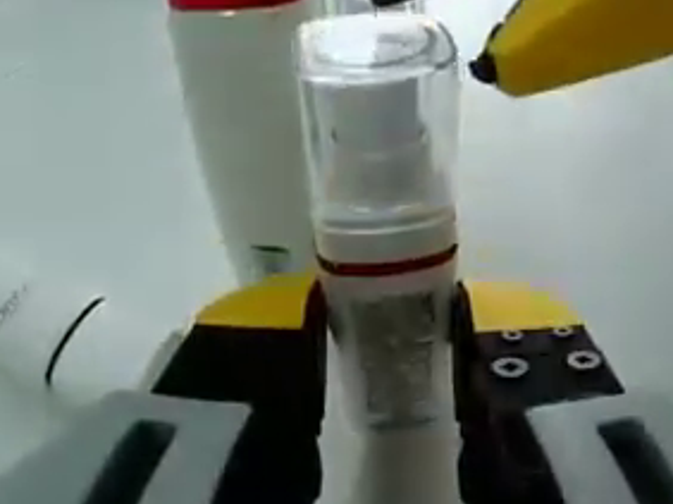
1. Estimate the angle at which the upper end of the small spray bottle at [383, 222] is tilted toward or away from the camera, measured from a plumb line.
away from the camera by 4 degrees
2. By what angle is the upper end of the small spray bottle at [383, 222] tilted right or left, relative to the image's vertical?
left by 3 degrees
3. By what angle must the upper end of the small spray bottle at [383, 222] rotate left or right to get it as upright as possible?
turn it right by 1 degree
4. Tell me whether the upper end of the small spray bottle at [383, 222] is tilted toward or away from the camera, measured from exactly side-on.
toward the camera
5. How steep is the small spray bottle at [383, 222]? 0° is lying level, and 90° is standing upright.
86 degrees
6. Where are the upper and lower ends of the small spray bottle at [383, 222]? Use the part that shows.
[371, 12] and [396, 429]
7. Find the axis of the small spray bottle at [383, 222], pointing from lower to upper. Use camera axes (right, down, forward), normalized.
(-0.09, -0.76, -0.65)
